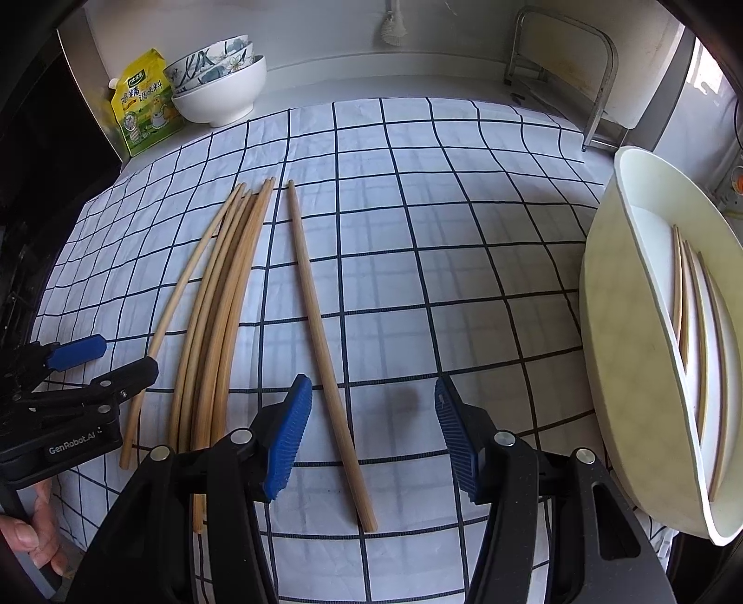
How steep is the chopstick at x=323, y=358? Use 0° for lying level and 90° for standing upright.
0°
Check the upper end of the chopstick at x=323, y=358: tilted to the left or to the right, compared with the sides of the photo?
To the left
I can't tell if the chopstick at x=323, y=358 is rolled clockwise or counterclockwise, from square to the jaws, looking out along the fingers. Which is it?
Counterclockwise
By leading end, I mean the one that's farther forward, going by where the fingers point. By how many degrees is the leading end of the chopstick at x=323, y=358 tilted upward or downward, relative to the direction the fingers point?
50° upward
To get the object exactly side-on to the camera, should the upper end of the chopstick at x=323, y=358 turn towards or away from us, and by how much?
Turn it 29° towards us
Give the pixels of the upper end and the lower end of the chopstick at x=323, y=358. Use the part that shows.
x=289, y=180 and x=372, y=532
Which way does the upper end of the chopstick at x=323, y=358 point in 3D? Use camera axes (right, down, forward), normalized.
[-0.27, -0.85, 0.46]
